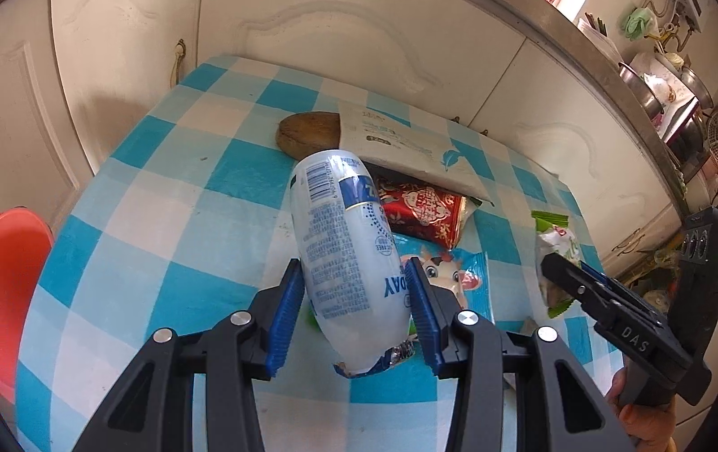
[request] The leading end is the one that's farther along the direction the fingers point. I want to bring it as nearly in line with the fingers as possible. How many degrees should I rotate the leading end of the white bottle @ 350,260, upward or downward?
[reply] Turn it 50 deg downward
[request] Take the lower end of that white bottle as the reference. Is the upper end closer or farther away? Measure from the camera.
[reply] Farther away
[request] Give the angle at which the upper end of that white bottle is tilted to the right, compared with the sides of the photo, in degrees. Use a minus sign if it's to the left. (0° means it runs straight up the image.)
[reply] -16
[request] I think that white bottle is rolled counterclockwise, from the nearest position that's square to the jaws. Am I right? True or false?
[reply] True
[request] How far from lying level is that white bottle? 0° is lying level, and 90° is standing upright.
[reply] 10 deg
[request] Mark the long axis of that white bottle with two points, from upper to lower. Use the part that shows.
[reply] 321,152 and 381,367
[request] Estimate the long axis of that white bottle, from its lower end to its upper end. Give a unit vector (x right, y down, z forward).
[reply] [-0.27, -0.92, 0.30]
